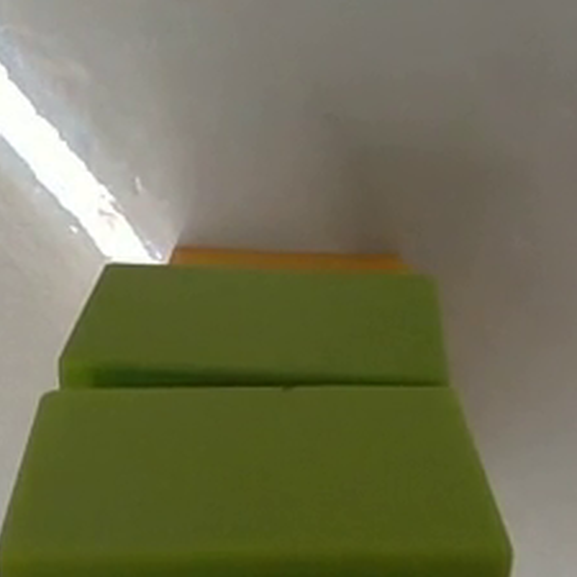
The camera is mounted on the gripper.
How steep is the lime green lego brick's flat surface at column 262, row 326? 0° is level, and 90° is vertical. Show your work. Normal (right, down, forward): (0.01, -0.89, -0.46)
Up: (-0.06, 0.45, -0.89)
Result: 89 deg
